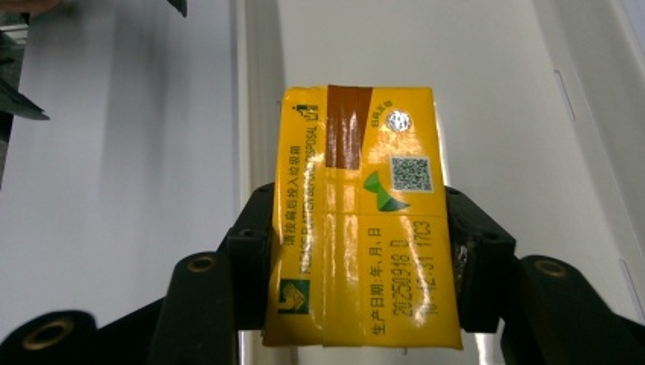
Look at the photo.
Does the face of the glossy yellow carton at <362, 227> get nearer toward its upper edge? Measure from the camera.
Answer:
no
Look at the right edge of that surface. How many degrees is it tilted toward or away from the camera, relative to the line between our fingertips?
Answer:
toward by 2°
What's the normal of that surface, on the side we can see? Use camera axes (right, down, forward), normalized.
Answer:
x=-0.02, y=-0.34, z=-0.94
